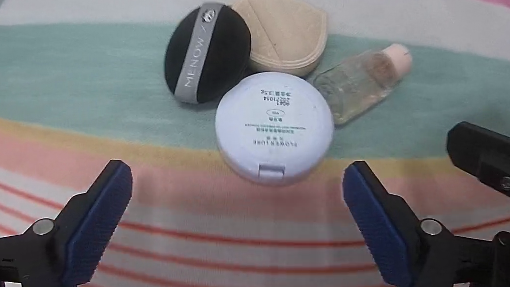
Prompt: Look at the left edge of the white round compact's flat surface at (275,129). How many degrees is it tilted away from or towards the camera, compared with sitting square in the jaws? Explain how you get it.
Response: Normal (right, down, forward): [0.05, -0.35, -0.94]
Line between the fingertips: [1.00, 0.00, 0.07]
Result: 1 deg away

